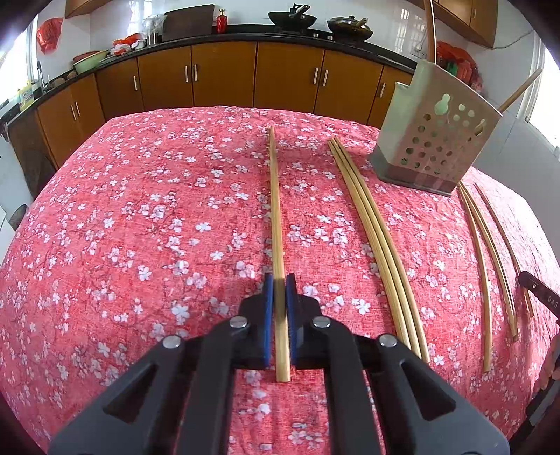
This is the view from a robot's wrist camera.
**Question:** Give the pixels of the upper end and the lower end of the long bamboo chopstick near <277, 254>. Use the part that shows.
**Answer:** <272, 125> and <283, 381>

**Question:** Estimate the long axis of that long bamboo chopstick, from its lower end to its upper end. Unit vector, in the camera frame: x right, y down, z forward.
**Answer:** (-0.04, -0.77, 0.64)

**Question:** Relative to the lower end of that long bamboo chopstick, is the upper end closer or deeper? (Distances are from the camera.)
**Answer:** Deeper

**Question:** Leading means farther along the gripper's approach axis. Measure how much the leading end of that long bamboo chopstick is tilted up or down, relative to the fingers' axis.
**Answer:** 35° up

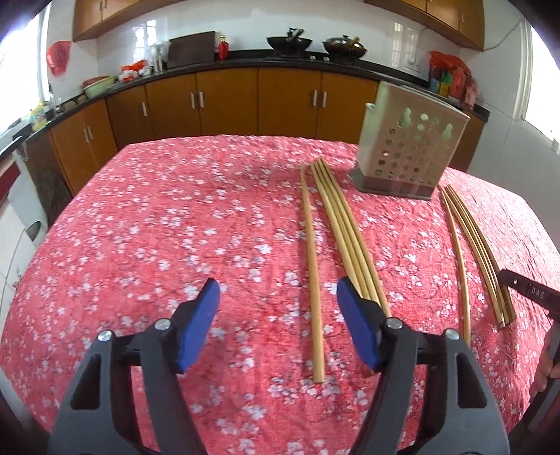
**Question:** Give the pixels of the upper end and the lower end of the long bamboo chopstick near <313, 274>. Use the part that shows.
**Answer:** <302, 164> and <318, 383>

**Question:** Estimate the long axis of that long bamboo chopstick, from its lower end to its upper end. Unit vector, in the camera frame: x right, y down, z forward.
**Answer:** (0.03, -0.71, 0.71)

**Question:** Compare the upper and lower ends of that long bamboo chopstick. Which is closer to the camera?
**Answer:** The lower end

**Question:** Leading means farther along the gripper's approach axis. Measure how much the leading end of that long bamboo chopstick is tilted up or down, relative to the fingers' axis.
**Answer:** 30° up

